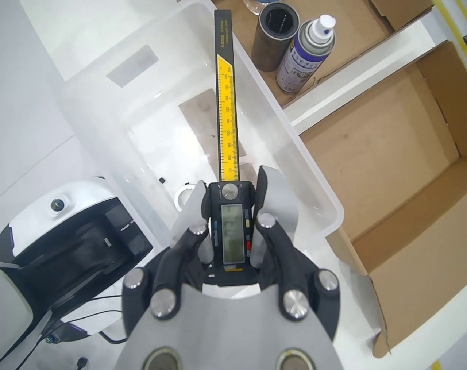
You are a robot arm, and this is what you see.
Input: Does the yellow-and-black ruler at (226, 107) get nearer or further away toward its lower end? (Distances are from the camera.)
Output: Nearer
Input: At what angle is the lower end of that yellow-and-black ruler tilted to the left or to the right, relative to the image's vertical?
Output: 2° to the right
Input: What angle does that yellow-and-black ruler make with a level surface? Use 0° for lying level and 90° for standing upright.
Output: 11°
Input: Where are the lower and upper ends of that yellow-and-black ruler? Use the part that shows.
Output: (230, 180) and (222, 9)
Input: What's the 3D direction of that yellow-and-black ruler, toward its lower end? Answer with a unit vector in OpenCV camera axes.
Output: (0.05, 0.99, -0.13)
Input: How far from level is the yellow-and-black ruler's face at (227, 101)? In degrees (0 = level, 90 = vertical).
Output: 11°
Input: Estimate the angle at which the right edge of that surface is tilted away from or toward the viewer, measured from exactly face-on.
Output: 0°
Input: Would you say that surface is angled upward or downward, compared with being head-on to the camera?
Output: Upward
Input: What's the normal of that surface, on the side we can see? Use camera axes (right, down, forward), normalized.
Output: (0.04, -0.13, -0.99)
